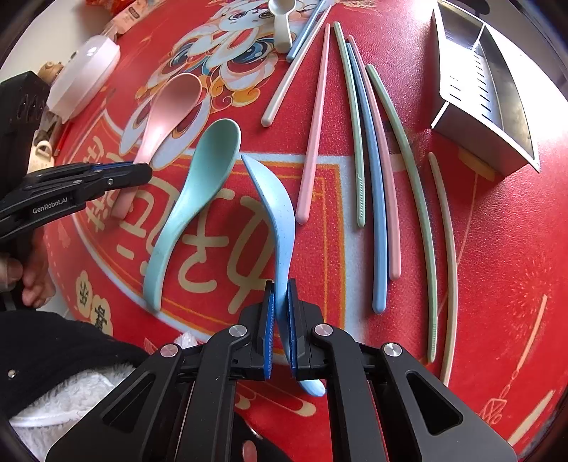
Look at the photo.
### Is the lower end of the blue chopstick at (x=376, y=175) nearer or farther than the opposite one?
Nearer

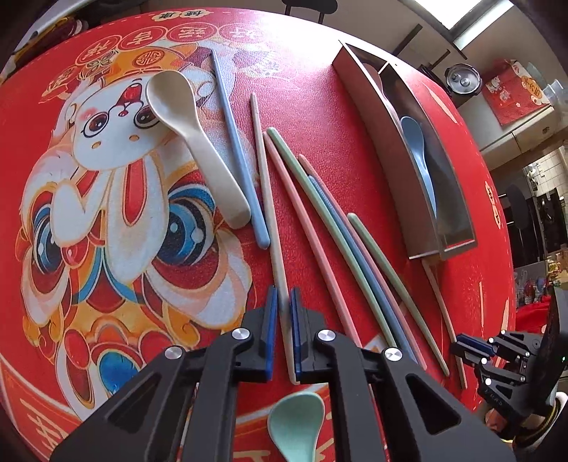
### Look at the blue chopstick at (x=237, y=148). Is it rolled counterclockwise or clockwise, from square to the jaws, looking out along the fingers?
CCW

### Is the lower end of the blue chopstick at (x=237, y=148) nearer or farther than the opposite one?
Nearer

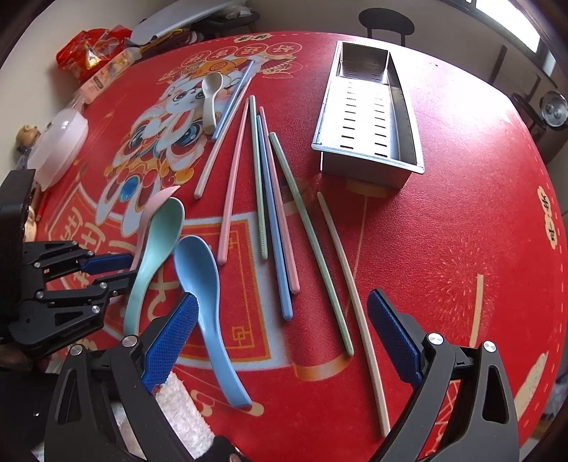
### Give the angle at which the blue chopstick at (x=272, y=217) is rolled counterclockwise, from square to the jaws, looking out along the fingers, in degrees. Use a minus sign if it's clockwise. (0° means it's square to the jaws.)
11

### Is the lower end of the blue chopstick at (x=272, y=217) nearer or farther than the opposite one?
Nearer

